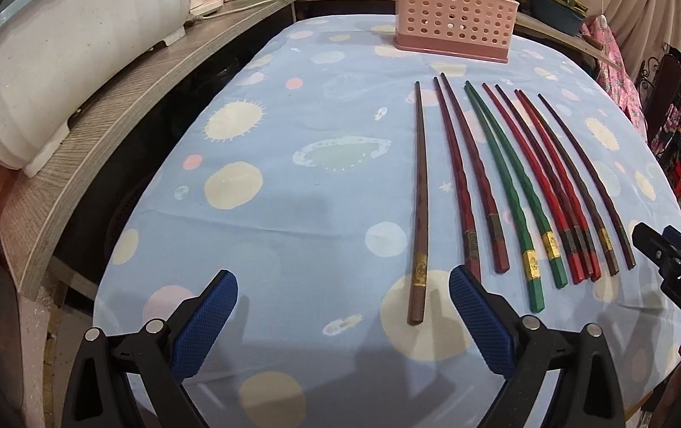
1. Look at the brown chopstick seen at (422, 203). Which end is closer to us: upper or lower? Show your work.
Ends: lower (415, 325); upper (416, 81)
Axis, upper to lower (right, down, forward): x=-0.19, y=0.82, z=-0.54
Result: lower
